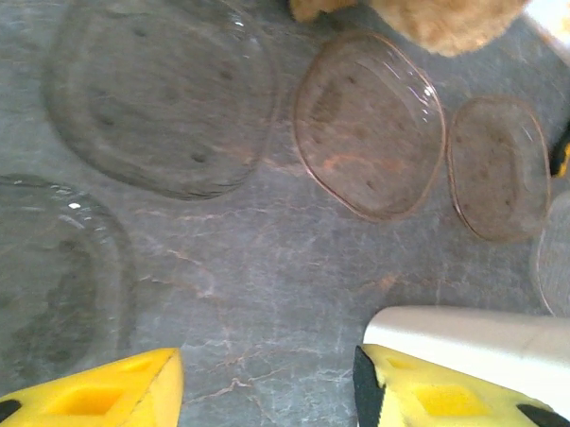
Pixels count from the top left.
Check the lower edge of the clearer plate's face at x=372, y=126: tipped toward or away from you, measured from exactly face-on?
toward
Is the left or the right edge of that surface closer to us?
left
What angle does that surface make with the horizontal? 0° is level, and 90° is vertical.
0°
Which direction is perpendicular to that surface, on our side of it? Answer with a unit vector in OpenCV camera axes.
x=0.45, y=-0.08, z=-0.89
